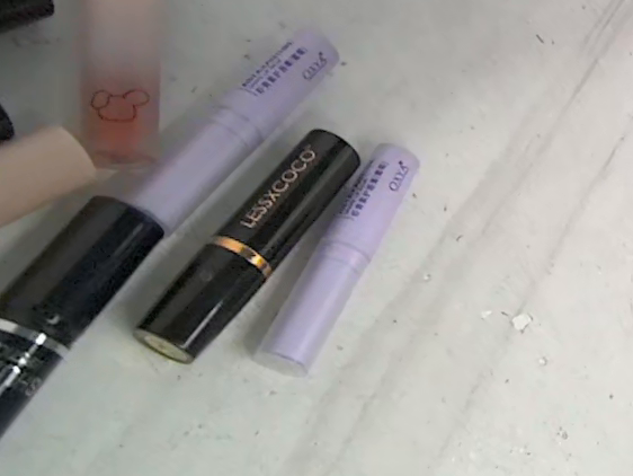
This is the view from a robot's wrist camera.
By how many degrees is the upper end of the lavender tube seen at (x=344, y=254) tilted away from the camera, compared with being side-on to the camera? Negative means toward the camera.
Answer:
19
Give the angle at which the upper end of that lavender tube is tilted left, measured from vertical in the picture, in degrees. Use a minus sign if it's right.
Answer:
-30
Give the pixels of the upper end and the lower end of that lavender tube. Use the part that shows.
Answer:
(x=405, y=150) and (x=277, y=369)
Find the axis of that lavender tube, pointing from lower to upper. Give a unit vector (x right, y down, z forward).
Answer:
[0.45, -0.83, 0.32]
